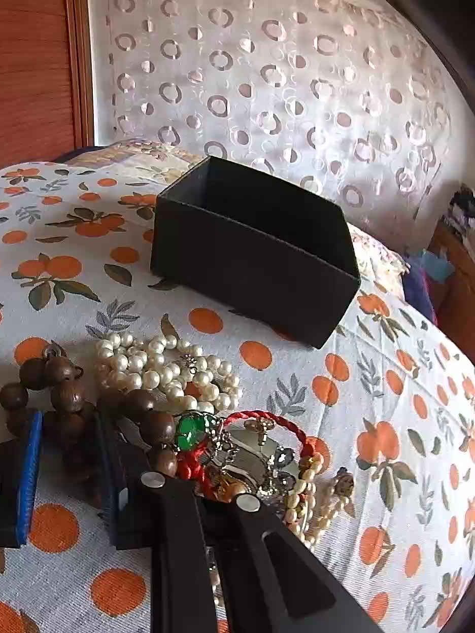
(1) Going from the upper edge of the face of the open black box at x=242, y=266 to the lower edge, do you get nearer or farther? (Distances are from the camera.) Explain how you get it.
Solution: Normal (right, down, forward): [-0.26, 0.60, -0.76]
Result: Farther.
